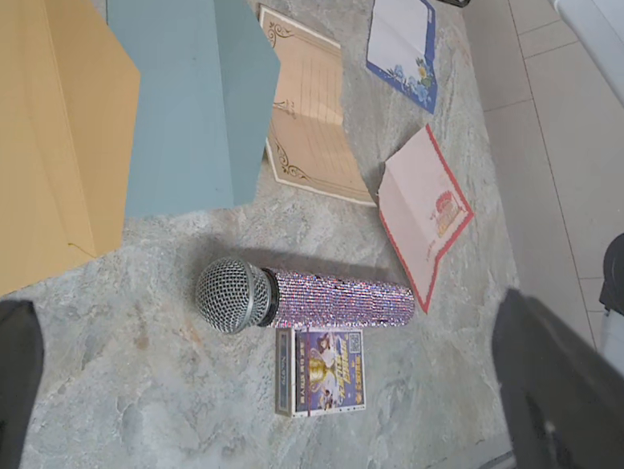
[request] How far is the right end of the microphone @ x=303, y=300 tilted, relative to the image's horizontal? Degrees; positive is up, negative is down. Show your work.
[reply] Ends: right x=416, y=307; left x=194, y=294
Result: -4
